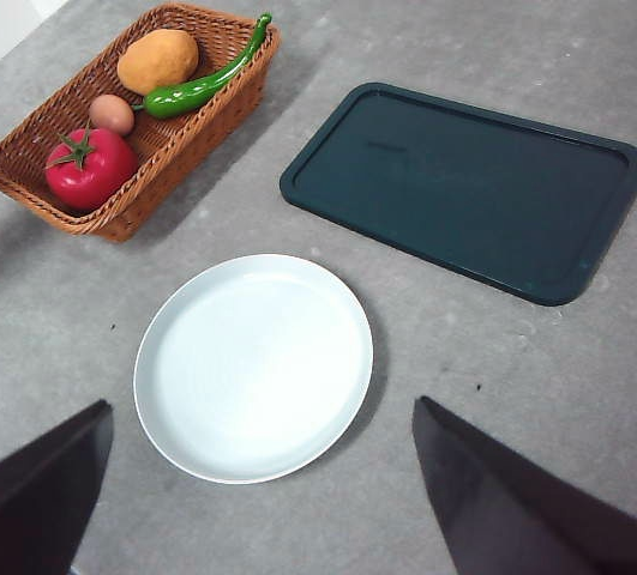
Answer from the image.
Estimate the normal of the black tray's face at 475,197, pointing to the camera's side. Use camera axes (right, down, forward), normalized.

x=-0.17, y=-0.53, z=-0.83

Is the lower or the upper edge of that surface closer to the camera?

lower

